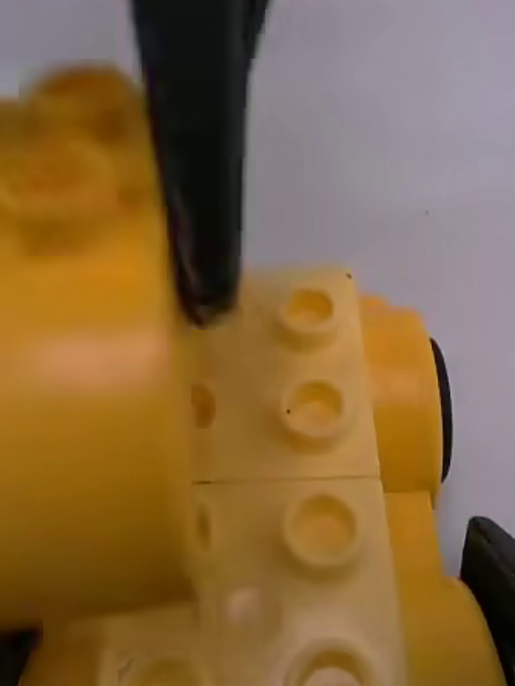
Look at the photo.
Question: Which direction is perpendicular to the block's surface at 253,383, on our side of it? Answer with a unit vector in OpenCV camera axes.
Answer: [-0.10, -0.57, -0.81]

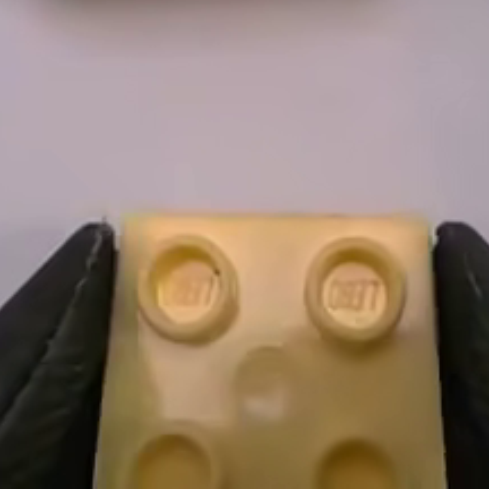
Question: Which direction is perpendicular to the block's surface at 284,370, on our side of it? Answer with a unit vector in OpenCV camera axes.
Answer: [-0.06, -0.09, -0.99]

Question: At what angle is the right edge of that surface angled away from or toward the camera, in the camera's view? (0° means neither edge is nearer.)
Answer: Toward the camera by 1 degree.

